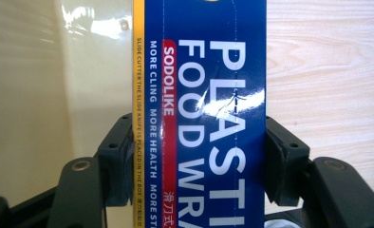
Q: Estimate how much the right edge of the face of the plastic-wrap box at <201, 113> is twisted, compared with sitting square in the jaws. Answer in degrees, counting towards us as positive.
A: -4
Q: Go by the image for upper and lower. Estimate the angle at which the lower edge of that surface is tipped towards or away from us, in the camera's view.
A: Away by 2 degrees
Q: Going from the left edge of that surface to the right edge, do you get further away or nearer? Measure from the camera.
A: Further away
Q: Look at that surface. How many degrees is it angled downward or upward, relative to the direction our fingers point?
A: Up by 15 degrees
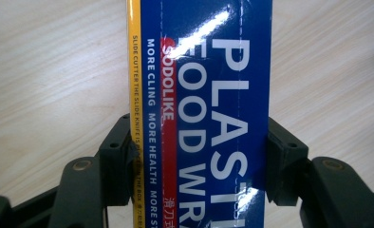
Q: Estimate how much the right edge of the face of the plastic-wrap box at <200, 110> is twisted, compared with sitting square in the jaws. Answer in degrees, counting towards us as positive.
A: -5
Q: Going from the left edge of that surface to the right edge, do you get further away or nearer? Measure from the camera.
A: Further away
